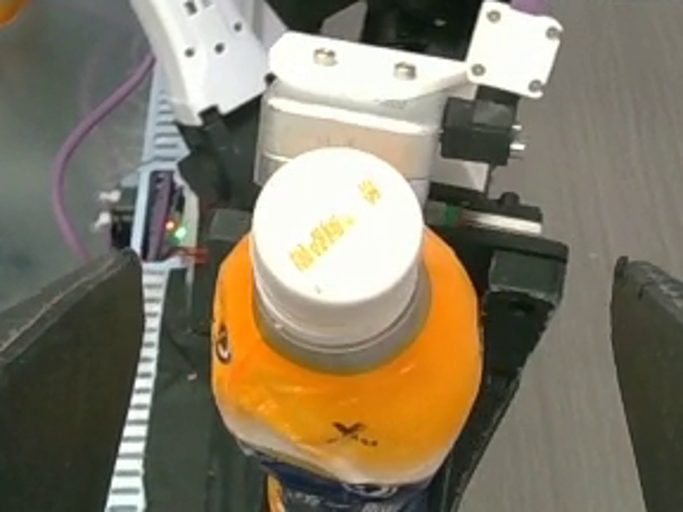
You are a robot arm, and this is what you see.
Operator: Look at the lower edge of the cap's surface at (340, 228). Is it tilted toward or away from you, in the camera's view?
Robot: toward
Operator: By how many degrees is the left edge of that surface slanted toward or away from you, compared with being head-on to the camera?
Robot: 0 degrees
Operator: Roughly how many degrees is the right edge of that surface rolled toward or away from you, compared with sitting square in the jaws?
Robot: away by 3 degrees
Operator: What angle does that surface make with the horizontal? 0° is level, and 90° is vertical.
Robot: 11 degrees
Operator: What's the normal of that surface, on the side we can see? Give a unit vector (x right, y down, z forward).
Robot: [0.01, -0.29, -0.96]
